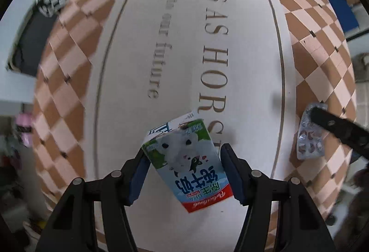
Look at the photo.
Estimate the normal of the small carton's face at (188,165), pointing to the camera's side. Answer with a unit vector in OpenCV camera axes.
[0.01, 0.20, -0.98]
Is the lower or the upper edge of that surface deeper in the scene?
the lower edge
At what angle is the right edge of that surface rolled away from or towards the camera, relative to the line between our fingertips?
0 deg
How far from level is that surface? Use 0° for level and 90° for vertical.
11 deg
